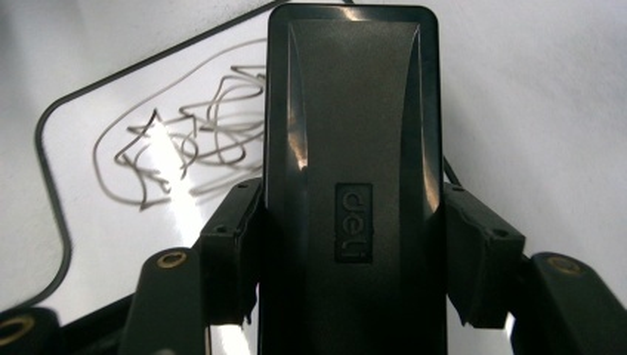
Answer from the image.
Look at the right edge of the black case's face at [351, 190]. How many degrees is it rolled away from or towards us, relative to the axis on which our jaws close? 1° towards
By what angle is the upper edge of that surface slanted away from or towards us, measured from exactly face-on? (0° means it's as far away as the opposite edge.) 1° away
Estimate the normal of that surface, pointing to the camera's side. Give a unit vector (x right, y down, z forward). [-0.01, -0.05, -1.00]
